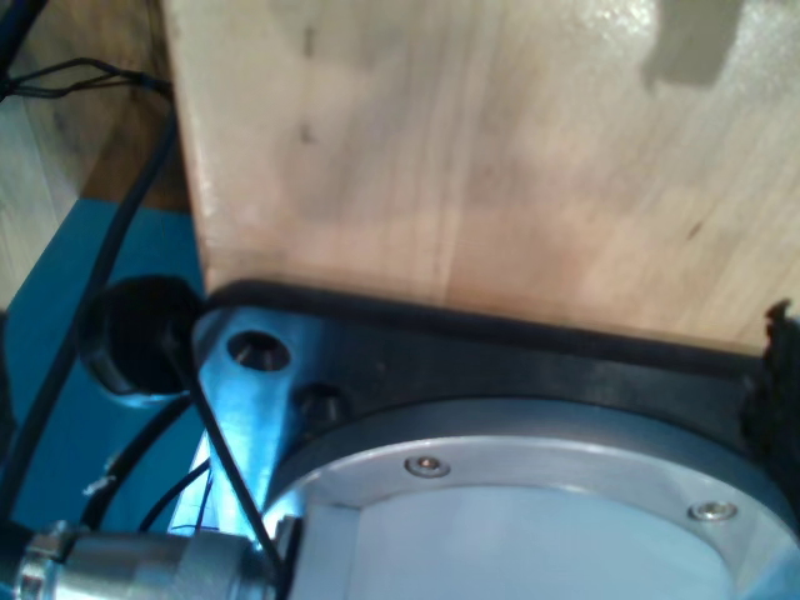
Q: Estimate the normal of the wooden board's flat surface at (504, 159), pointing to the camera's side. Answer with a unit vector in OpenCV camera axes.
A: [-0.12, 0.71, -0.69]
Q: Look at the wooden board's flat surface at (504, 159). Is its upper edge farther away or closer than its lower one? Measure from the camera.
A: Closer.
